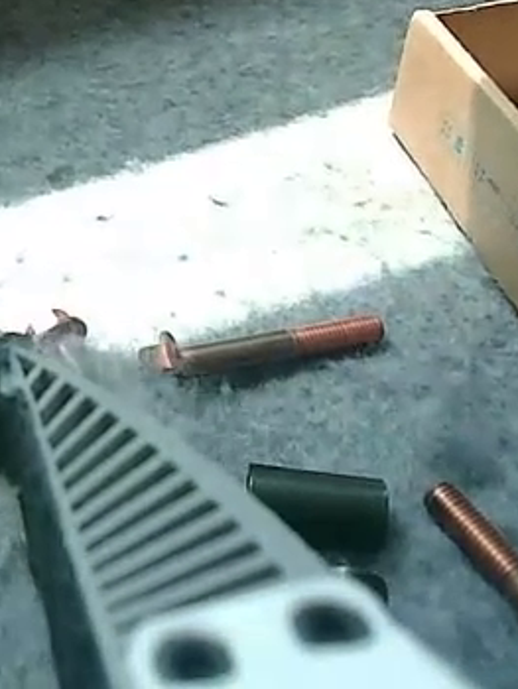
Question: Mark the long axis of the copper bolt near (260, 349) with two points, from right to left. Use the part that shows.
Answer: (385, 330) and (141, 366)

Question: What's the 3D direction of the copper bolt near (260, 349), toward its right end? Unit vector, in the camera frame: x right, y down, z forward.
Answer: (0.92, -0.15, 0.37)

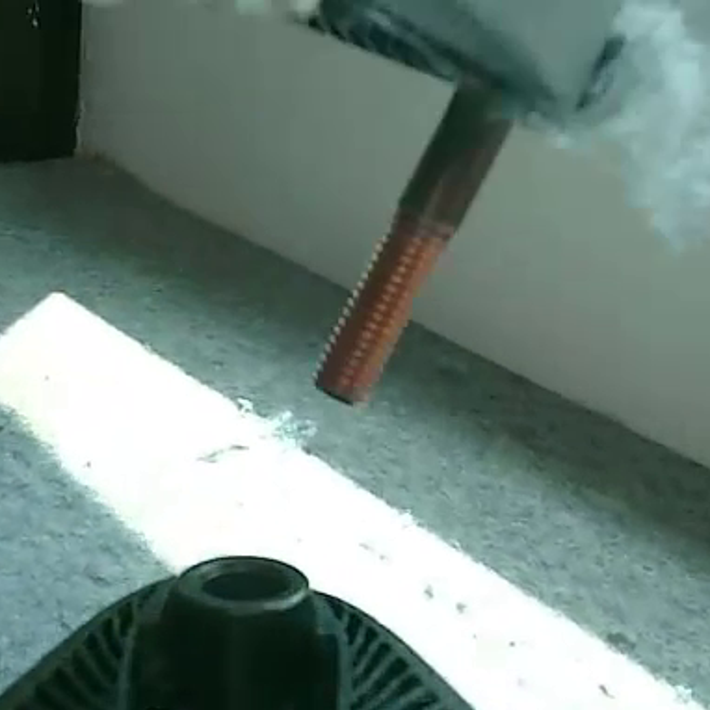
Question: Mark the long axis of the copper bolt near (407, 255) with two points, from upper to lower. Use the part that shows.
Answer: (490, 98) and (332, 396)

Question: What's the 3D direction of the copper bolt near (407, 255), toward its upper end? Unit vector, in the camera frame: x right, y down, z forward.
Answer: (0.47, -0.88, -0.02)

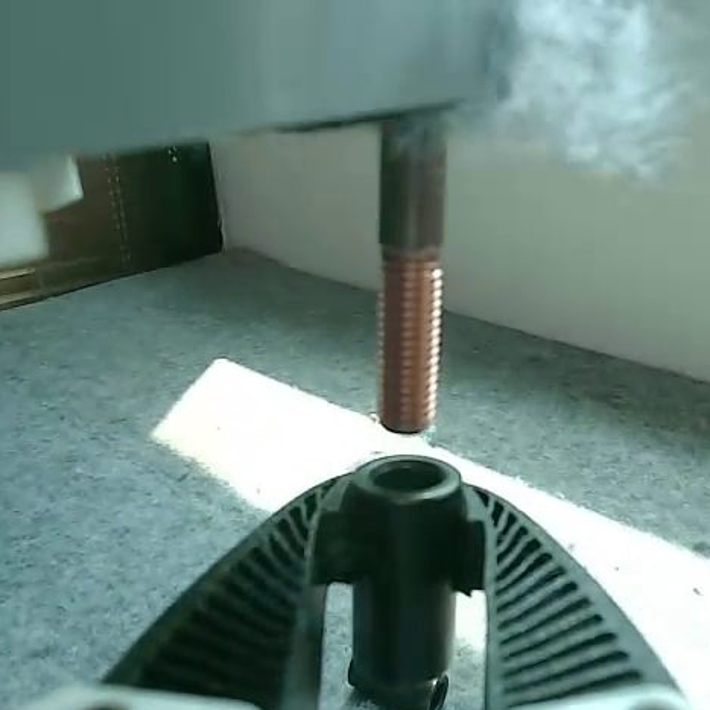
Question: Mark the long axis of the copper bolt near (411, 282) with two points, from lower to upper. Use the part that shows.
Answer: (405, 432) and (417, 122)

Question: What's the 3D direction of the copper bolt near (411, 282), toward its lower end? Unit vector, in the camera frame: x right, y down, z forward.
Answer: (-0.01, 0.93, 0.36)

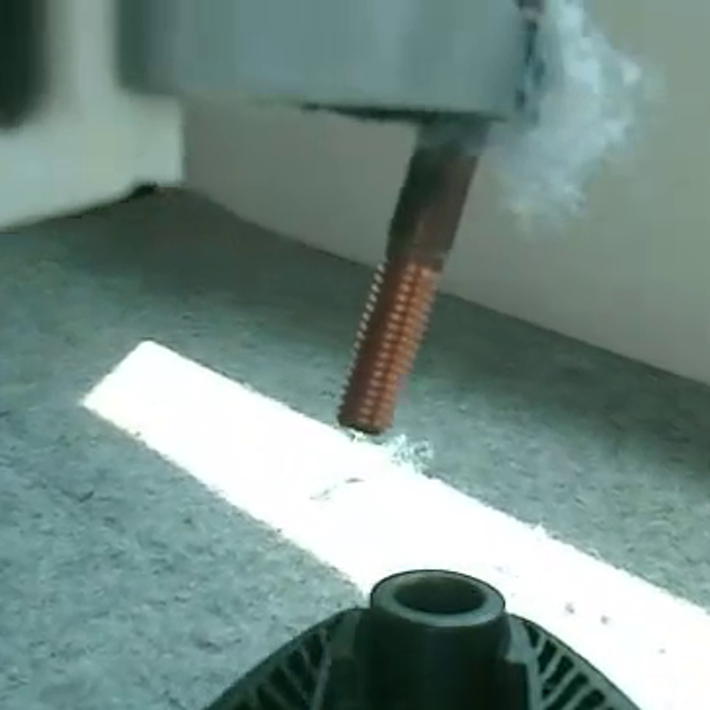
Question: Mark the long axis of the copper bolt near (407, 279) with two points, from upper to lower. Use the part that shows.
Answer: (460, 117) and (358, 430)

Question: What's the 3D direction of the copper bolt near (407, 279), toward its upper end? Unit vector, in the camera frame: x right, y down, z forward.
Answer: (0.31, -0.95, -0.06)

